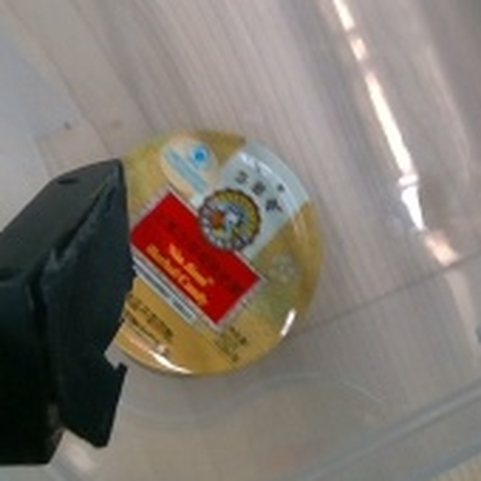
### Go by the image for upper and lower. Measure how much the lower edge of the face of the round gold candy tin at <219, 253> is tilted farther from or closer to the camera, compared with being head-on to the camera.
4 degrees farther from the camera

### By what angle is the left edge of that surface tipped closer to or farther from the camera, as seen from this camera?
5 degrees closer to the camera

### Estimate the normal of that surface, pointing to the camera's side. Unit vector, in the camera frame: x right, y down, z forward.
[0.11, 0.04, -0.99]

